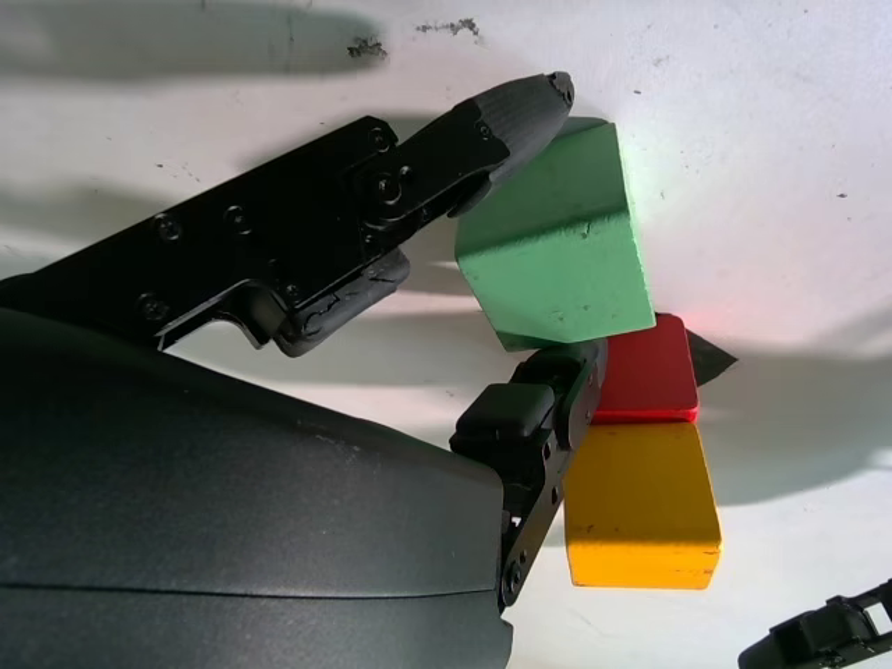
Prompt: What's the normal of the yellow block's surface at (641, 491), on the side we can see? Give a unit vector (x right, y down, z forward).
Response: x=-0.22, y=-0.64, z=-0.73

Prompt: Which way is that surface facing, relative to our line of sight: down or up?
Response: up

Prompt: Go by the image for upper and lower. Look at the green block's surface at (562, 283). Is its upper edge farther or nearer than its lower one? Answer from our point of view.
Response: nearer

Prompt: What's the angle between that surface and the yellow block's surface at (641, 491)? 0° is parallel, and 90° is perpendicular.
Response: 88°

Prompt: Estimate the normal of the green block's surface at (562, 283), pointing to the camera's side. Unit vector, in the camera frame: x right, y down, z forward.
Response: x=-0.11, y=0.74, z=-0.66

